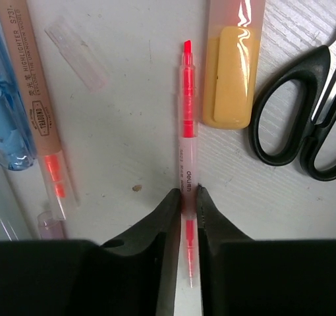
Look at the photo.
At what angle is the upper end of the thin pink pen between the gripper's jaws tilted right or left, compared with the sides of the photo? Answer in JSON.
{"direction": "left", "degrees": 1}
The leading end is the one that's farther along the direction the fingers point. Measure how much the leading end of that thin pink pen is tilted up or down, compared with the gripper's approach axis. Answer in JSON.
{"direction": "up", "degrees": 61}
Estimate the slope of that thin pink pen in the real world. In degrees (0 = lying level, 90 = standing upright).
0 deg
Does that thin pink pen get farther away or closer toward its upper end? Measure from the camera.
Closer
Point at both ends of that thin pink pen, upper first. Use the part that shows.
[186, 41] and [190, 286]
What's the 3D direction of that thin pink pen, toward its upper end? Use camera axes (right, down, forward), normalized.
x=-0.04, y=-0.94, z=-0.34
